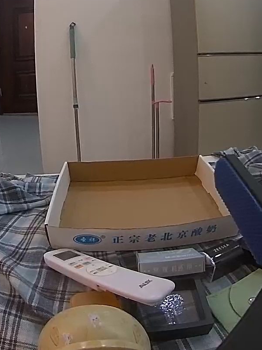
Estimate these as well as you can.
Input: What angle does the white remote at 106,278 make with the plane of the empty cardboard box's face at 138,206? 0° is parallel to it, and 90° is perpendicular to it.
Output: 13 deg
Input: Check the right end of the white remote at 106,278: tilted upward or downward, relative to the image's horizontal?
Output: down
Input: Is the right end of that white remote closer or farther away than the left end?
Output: closer
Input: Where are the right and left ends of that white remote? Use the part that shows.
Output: 171,296 and 44,252
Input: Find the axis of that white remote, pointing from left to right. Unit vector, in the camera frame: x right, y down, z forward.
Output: (0.84, 0.06, -0.54)
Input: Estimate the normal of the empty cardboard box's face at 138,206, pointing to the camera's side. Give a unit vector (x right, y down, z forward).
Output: (0.01, -0.87, -0.49)
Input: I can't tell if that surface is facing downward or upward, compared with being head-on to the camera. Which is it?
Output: up
